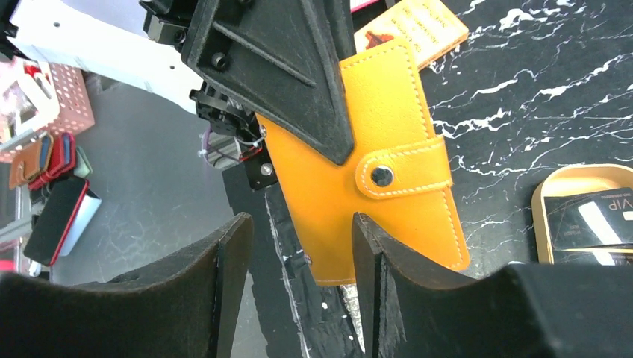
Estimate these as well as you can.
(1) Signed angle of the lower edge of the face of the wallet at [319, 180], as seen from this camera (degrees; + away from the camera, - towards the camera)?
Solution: 16
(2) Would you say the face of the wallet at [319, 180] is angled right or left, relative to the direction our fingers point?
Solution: left
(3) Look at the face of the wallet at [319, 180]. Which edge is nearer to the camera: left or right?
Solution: right
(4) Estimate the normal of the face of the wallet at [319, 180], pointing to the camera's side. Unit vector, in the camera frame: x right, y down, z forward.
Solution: (-0.39, 0.26, -0.88)
